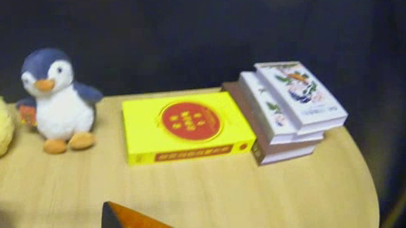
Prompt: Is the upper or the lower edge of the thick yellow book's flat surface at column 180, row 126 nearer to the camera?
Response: lower

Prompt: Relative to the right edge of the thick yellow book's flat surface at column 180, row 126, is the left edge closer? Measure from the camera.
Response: yes

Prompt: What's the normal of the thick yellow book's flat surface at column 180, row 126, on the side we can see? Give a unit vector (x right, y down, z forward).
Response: [0.15, -0.76, -0.63]

